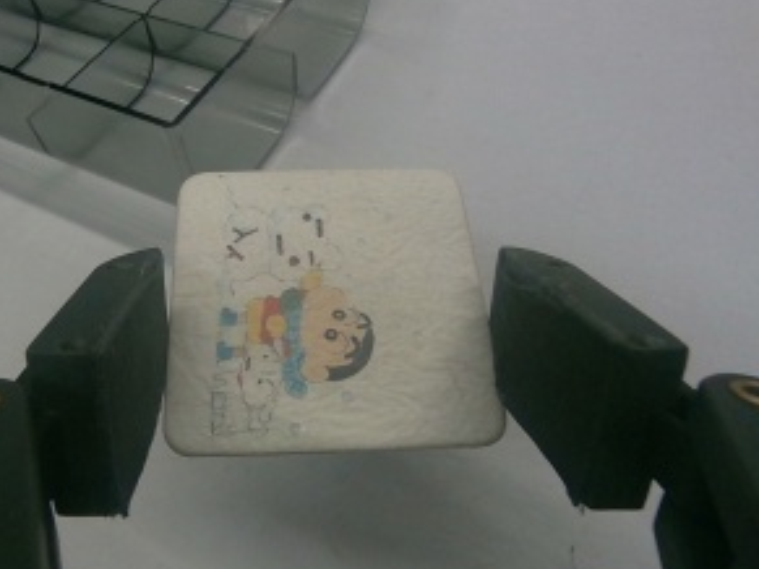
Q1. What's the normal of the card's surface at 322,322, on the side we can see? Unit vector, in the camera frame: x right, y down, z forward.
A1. (0.12, -0.42, -0.90)

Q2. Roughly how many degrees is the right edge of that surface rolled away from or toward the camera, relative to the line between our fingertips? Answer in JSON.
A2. {"direction": "toward", "degrees": 2}

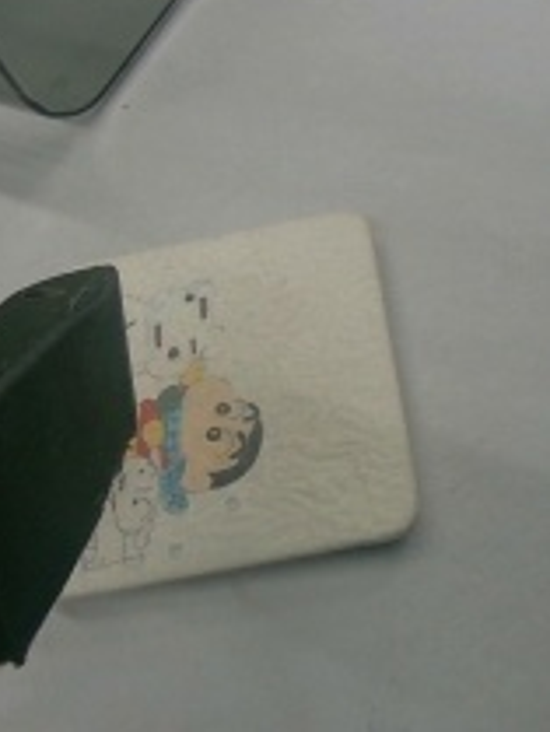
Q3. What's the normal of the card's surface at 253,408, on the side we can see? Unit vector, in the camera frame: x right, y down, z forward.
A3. (-0.25, -0.41, -0.88)

